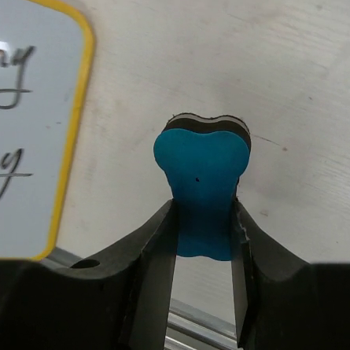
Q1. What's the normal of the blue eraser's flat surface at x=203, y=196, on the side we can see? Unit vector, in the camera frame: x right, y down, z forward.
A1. [-0.18, 0.51, -0.84]

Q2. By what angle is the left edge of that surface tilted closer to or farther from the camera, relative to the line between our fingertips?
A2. 3° farther

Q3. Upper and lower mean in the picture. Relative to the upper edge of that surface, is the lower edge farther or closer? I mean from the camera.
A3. farther

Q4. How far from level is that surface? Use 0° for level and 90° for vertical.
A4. 15°

